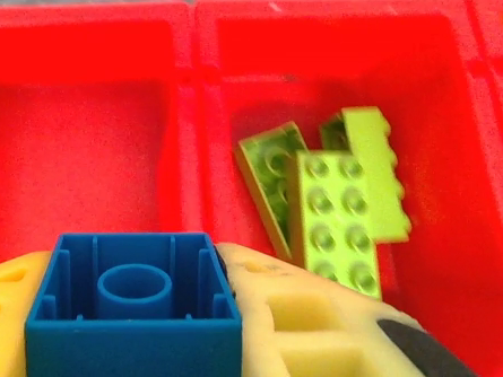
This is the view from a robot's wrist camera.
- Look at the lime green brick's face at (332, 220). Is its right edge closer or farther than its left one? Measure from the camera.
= Farther
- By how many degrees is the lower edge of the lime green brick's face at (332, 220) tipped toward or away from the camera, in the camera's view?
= Toward by 2°
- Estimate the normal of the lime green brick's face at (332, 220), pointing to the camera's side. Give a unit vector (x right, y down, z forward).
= [0.24, -0.08, -0.97]
